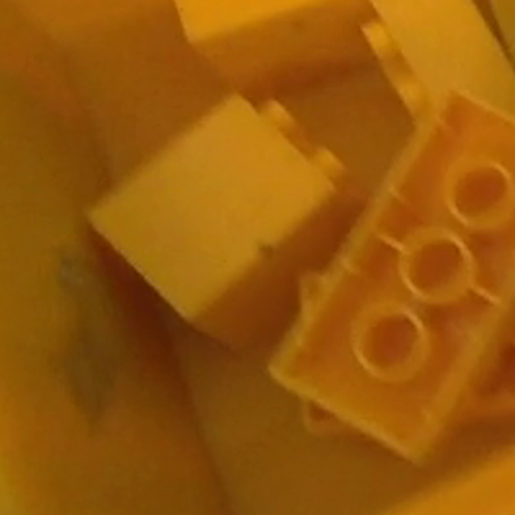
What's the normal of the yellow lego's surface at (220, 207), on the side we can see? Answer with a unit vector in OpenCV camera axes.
(-0.35, -0.31, -0.88)
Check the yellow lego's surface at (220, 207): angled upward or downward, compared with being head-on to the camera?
Up.
